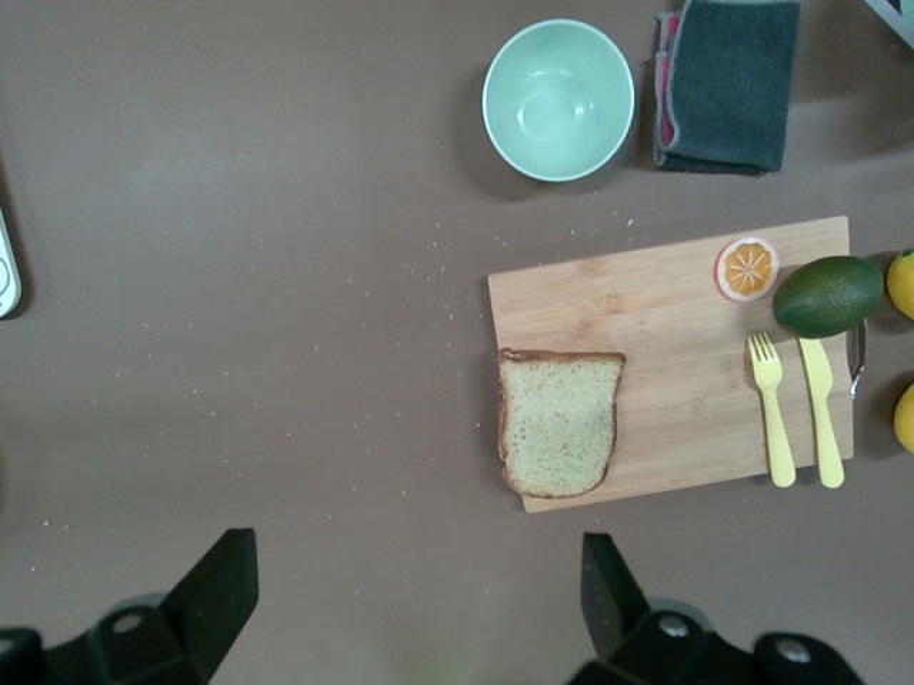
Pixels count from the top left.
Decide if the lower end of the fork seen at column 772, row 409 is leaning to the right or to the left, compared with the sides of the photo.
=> To the right
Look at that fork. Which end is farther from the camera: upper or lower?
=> The lower end
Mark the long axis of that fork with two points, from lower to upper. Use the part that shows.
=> column 783, row 487 and column 761, row 333
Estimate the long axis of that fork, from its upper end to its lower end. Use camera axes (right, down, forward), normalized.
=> (0.28, 0.93, 0.25)
